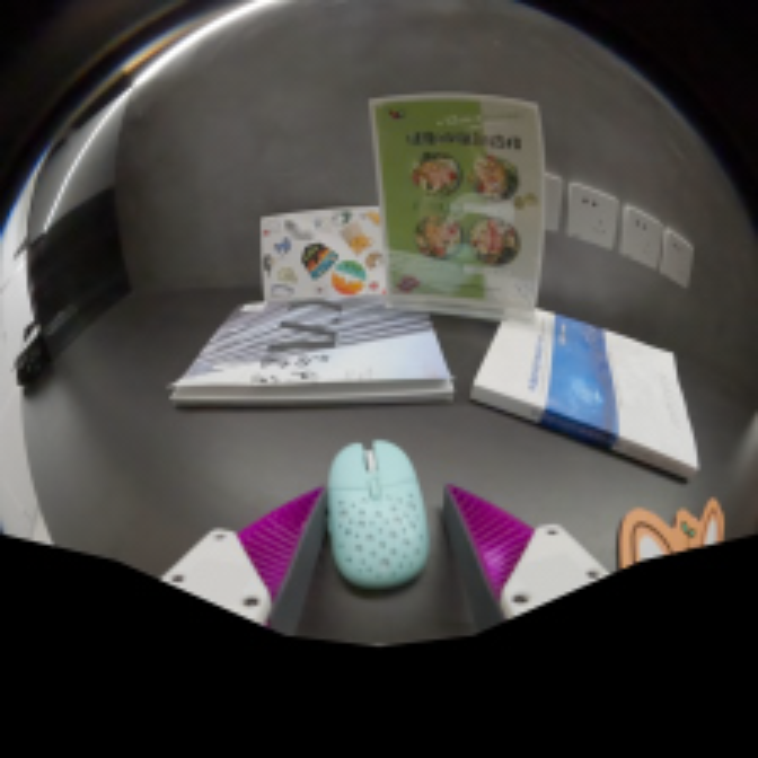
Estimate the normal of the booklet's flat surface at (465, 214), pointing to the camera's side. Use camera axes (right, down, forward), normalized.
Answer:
(-0.31, 0.59, -0.75)
